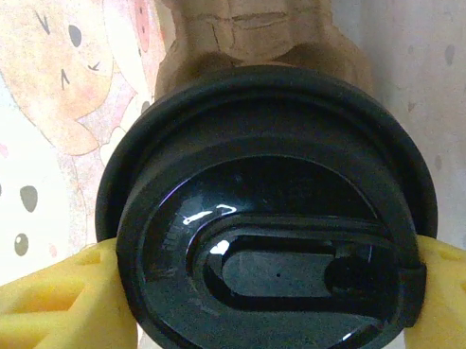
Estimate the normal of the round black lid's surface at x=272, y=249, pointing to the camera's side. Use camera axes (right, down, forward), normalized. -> x=-0.09, y=0.38, z=-0.92
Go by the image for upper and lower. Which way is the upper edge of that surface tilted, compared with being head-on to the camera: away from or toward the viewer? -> Toward
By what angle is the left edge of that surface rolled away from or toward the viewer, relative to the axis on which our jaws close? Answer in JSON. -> {"direction": "away", "degrees": 1}
